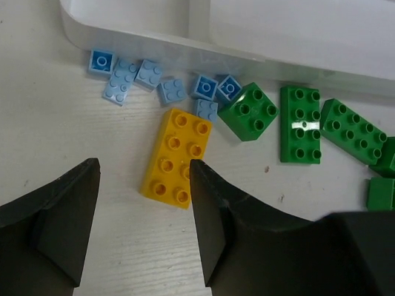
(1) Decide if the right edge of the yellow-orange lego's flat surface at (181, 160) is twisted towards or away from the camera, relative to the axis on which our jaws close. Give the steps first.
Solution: Normal (right, down, forward): x=0.38, y=-0.05, z=-0.92
Line between the fingertips: x=0.99, y=-0.01, z=0.12
Result: Away from the camera.
